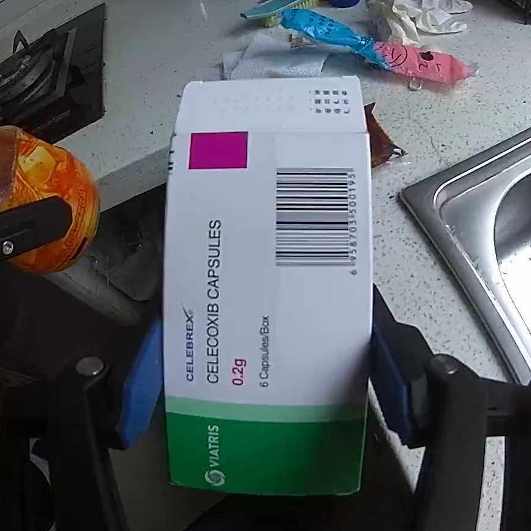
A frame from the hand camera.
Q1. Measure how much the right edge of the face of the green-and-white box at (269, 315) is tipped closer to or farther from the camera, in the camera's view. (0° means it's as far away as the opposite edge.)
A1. 4 deg closer.

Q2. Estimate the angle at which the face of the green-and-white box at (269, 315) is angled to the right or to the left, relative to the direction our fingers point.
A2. 5 deg left.

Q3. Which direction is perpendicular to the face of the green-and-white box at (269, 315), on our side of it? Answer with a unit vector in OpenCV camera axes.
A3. (-0.07, -0.02, -1.00)

